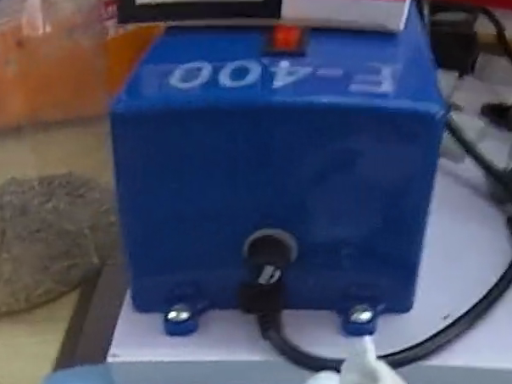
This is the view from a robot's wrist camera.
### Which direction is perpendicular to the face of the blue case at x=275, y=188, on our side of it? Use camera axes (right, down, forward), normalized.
x=-0.09, y=0.52, z=-0.85

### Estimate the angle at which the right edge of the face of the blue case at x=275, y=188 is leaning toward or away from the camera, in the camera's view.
4° toward the camera.

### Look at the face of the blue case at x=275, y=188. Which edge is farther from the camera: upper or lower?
The lower edge.

